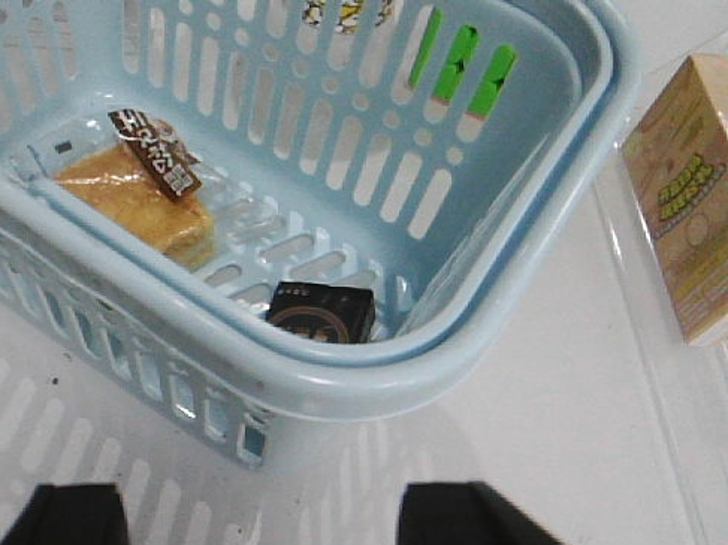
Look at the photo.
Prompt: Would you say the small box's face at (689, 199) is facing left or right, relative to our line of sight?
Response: left

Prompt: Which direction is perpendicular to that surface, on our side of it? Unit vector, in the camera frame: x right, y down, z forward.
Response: x=-0.96, y=-0.06, z=-0.26

